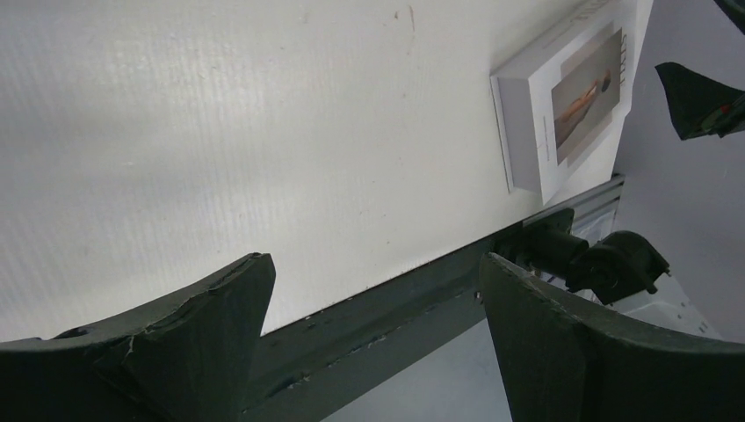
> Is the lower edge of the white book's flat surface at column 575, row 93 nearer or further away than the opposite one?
further away
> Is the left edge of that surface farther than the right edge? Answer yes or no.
no
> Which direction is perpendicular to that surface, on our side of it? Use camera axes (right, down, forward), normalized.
x=0.59, y=0.29, z=-0.75
